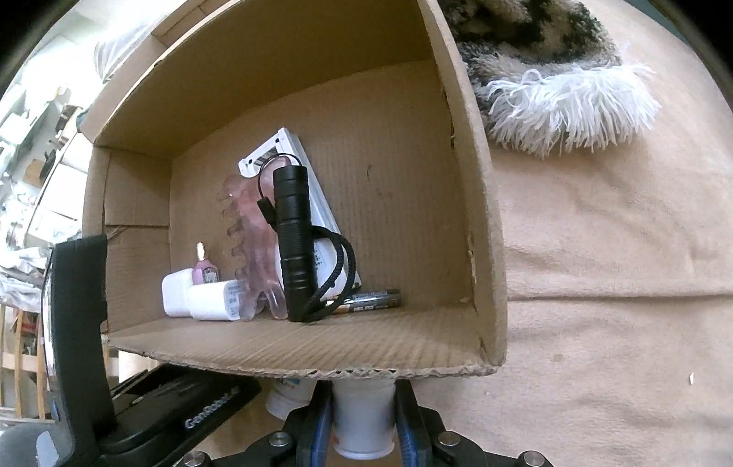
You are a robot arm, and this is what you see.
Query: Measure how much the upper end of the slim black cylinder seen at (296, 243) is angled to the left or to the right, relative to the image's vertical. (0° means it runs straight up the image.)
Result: Left by 4 degrees.
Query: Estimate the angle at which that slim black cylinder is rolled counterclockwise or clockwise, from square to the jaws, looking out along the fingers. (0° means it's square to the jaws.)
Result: CCW by 4 degrees.
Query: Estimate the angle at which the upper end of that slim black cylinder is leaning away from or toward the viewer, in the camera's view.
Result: Away by 4 degrees.
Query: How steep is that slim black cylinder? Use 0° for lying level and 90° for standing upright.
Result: 22 degrees.
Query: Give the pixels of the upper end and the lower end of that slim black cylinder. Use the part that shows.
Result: (292, 165) and (303, 321)
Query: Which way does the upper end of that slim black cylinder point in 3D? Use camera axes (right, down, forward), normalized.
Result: x=-0.06, y=-0.99, z=0.08
